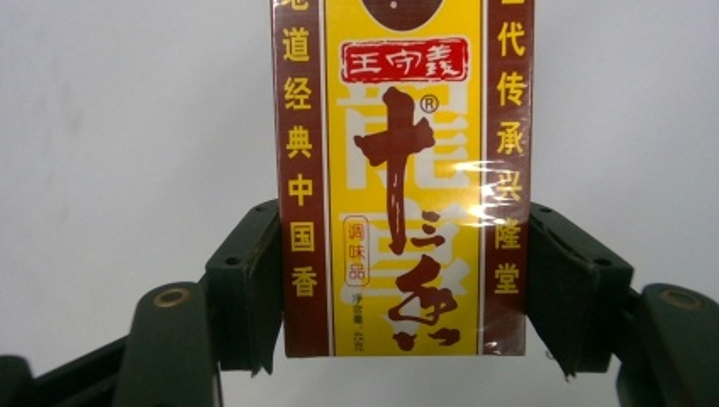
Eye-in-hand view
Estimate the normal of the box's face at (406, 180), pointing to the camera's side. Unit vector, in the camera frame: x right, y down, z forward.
[-0.03, 0.14, -0.99]
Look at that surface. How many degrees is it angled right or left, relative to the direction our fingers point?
Left by 2°.
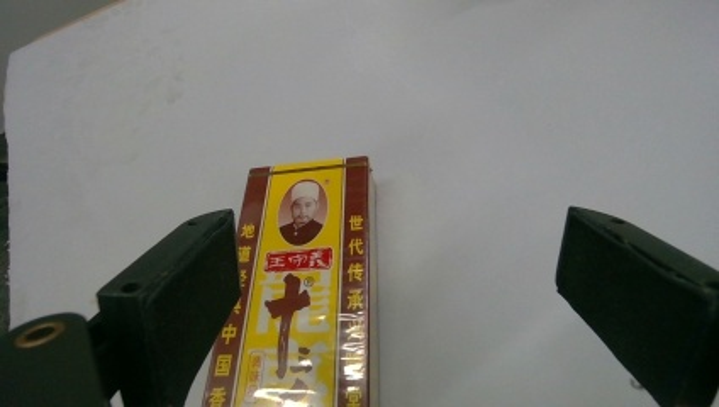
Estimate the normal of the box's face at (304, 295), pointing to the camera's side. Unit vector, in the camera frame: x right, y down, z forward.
[-0.15, -0.52, -0.84]
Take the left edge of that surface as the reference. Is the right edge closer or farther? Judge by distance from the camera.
Closer.
